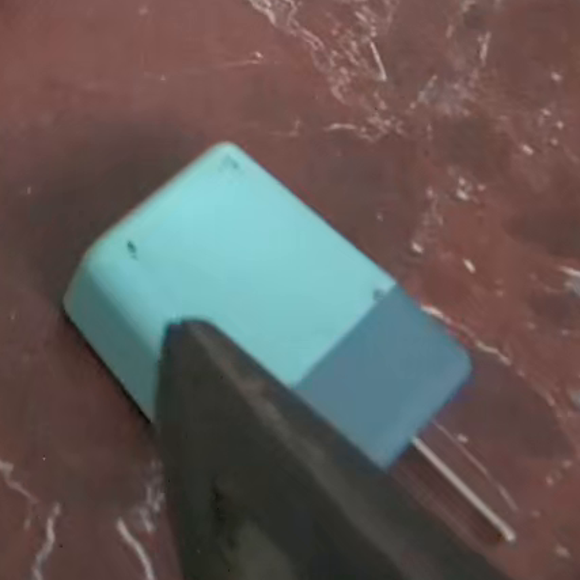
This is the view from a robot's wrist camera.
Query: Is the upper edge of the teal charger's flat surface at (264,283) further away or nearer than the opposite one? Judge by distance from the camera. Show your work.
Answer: Normal (right, down, forward): [0.36, -0.42, -0.83]
Result: further away
